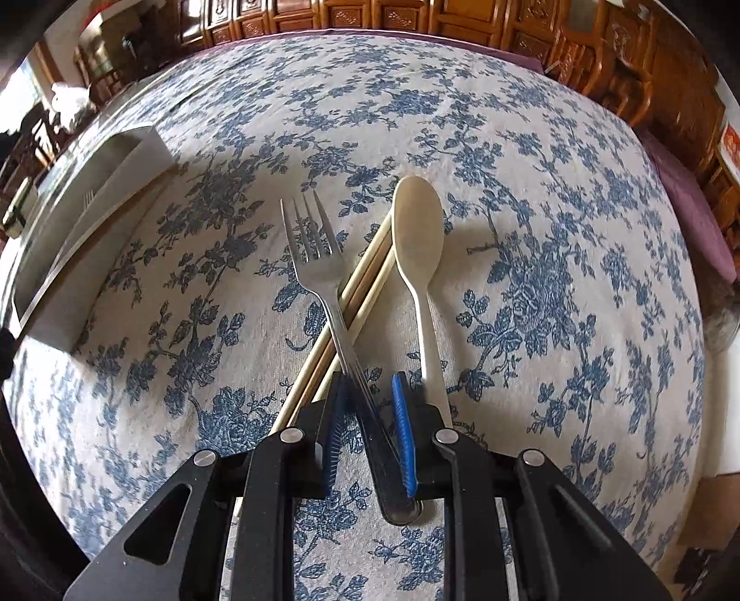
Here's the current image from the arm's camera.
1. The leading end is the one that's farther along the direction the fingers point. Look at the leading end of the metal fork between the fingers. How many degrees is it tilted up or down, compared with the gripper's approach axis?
Up by 52°.
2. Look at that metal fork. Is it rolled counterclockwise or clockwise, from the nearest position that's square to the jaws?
Counterclockwise.
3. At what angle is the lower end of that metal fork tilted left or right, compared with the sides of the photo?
Right by 18°.
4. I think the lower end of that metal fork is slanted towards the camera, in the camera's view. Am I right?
Yes.
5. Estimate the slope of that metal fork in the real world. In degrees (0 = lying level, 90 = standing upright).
2°.
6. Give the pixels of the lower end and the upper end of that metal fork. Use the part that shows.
(406, 524) and (298, 194)
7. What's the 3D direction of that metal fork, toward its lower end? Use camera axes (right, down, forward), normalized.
[0.32, 0.86, -0.40]
